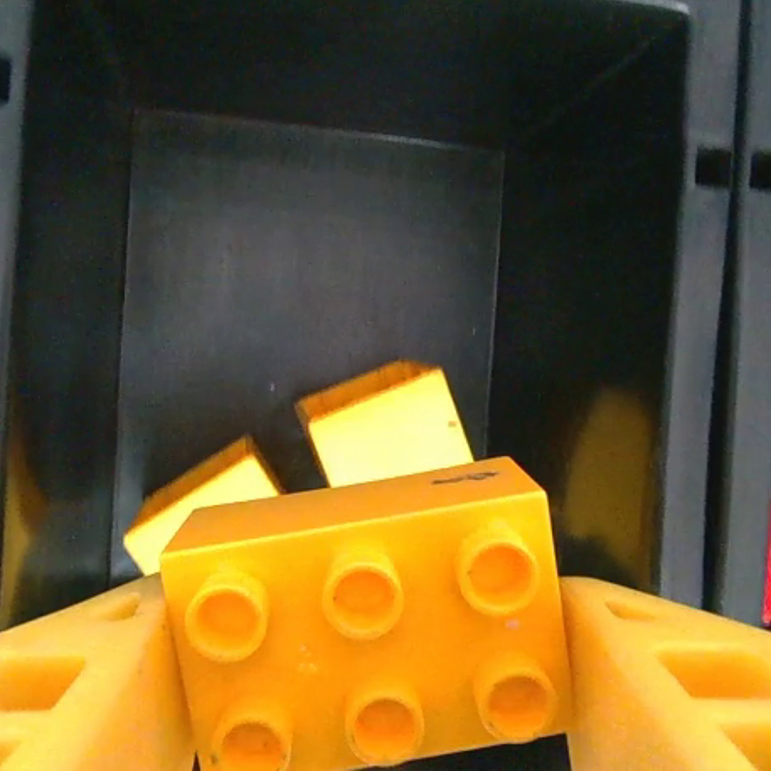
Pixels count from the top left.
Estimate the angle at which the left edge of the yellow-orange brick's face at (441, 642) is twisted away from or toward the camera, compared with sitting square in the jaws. toward by 4°
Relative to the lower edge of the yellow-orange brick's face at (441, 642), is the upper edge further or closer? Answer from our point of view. closer
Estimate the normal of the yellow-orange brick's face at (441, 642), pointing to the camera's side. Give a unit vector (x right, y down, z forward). x=0.09, y=0.14, z=-0.99
